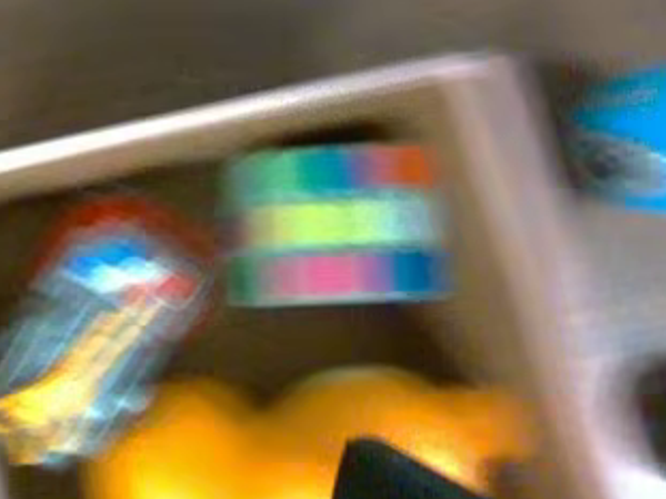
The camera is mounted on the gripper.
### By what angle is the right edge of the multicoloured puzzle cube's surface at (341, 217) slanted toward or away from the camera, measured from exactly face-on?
Away by 19°.

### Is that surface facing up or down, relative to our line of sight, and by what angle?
Up by 7°.

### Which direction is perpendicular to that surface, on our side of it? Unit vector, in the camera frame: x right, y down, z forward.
(0.31, -0.07, -0.95)

